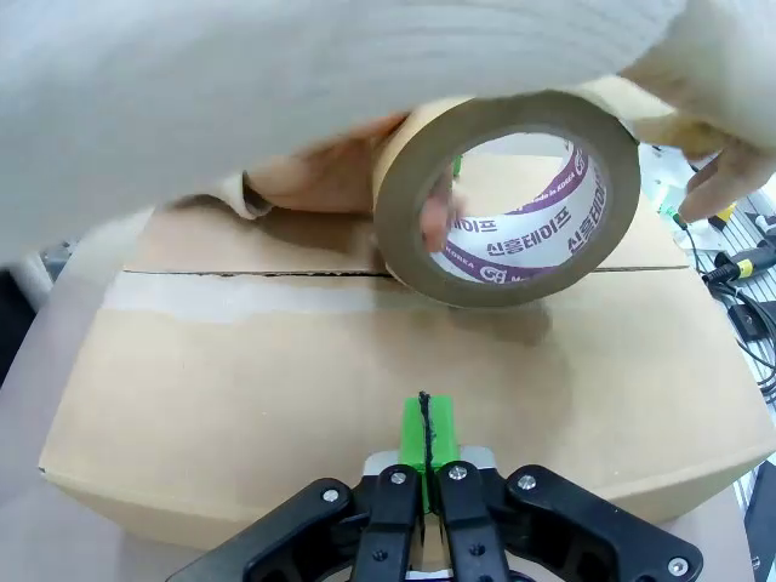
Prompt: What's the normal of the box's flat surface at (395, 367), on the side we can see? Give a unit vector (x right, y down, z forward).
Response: (0.01, -0.69, -0.72)

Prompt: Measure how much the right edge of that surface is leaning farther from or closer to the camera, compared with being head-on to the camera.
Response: Farther by 2°

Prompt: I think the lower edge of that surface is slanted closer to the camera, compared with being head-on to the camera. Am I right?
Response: Yes

